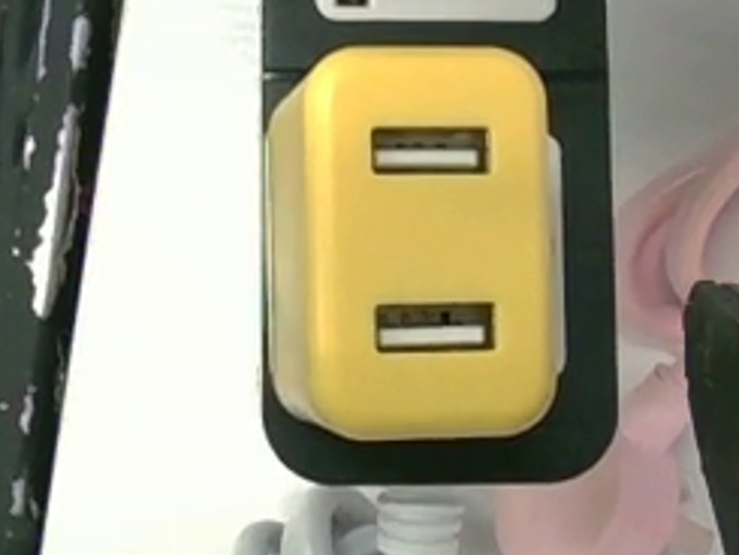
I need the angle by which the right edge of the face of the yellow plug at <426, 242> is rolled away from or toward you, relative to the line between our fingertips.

away from me by 6 degrees

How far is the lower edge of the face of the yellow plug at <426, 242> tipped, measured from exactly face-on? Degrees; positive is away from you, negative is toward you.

0

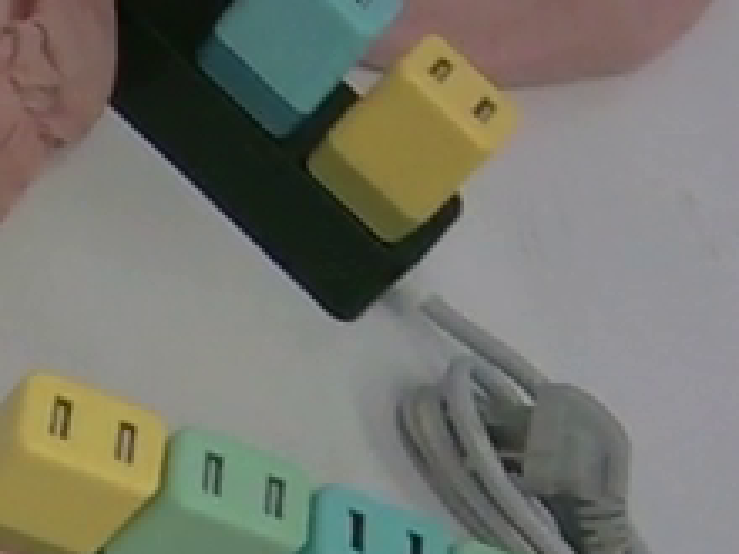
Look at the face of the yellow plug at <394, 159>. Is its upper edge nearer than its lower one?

yes

